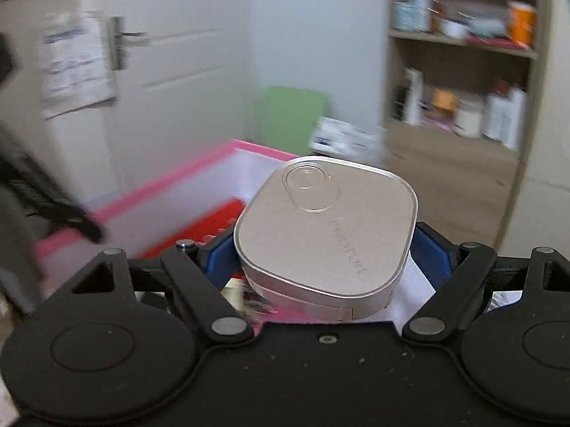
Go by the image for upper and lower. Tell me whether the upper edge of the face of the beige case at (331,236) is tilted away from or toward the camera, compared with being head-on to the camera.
away
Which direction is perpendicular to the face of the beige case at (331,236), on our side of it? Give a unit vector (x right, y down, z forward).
x=-0.10, y=-0.64, z=-0.76
